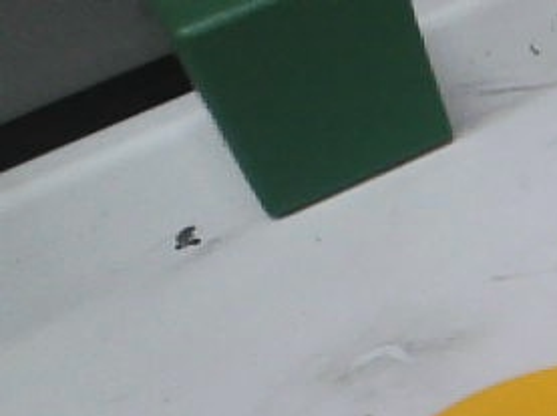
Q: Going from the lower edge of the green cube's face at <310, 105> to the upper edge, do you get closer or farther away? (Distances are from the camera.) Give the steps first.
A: Normal (right, down, forward): (0.24, 0.53, -0.81)
Result: Closer
